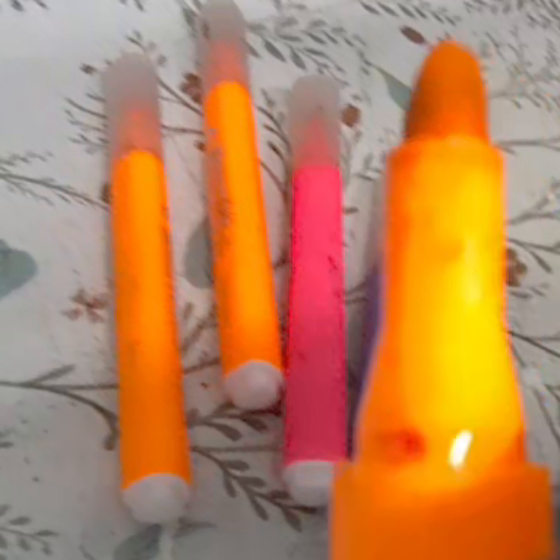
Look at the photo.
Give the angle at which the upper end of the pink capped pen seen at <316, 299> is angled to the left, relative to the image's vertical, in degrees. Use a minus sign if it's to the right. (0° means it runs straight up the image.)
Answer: 0
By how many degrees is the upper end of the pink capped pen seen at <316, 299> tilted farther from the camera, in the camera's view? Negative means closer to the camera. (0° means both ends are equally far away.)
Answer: 40
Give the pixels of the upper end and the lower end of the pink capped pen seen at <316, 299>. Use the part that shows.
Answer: <318, 81> and <314, 508>
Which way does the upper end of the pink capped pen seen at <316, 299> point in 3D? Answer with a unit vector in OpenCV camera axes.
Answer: (0.03, -0.77, 0.63)
